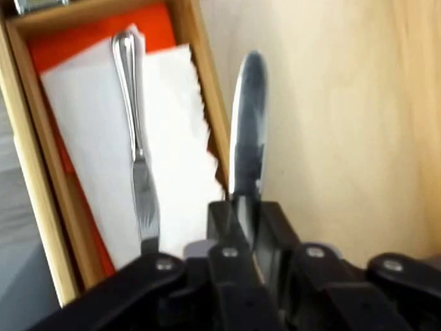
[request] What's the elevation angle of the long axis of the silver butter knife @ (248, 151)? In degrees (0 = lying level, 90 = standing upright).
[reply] 6 degrees.
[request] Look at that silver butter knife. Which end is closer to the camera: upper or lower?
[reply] The upper end.
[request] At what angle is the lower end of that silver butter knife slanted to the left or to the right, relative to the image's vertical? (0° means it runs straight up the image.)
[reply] 3 degrees to the left.
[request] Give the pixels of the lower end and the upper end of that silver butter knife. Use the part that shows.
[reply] (244, 249) and (252, 51)
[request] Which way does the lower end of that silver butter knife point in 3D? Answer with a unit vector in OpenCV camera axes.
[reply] [-0.02, 0.98, 0.21]
